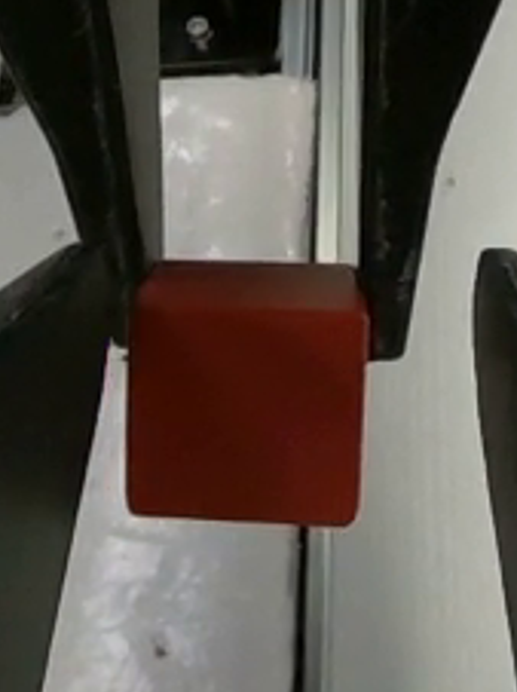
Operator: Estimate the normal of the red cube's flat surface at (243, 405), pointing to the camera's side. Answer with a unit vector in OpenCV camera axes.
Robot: (-0.05, 0.24, -0.97)
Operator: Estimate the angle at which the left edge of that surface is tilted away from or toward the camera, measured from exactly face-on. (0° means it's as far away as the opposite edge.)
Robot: Away from the camera by 4°
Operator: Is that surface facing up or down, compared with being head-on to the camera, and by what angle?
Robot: Down by 17°
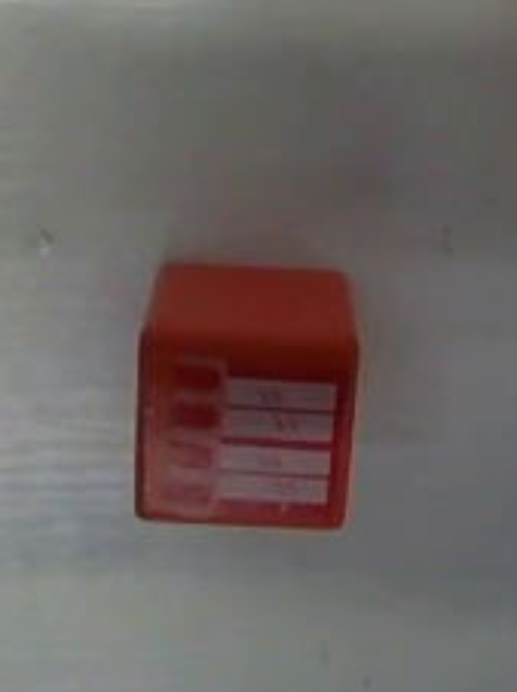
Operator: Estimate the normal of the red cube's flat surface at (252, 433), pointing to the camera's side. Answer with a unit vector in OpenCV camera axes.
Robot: (-0.03, 0.33, -0.94)
